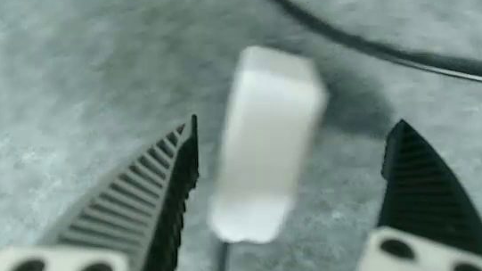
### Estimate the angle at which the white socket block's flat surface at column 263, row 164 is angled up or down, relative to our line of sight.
Down by 29 degrees

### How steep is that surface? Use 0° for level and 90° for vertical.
2 degrees

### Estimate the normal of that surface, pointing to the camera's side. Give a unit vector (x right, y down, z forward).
x=-0.13, y=0.43, z=-0.90

